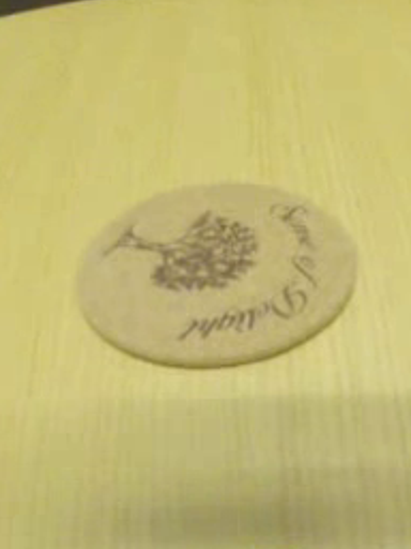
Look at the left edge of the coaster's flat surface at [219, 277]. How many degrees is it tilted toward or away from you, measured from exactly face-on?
5° away from me.
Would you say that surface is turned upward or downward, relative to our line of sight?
Upward.
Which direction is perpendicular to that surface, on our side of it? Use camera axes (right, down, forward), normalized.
(-0.08, -0.70, -0.71)
